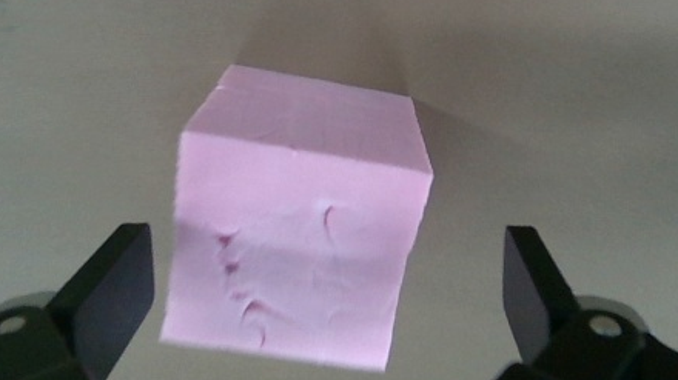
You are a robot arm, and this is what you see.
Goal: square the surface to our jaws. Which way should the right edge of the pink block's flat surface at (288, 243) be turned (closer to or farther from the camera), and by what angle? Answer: 0 degrees
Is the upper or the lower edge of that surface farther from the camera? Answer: Lower
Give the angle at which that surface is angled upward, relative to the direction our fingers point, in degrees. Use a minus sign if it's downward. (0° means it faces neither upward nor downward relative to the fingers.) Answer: -6
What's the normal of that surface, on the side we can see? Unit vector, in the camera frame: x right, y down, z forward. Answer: [-0.04, 0.43, -0.90]
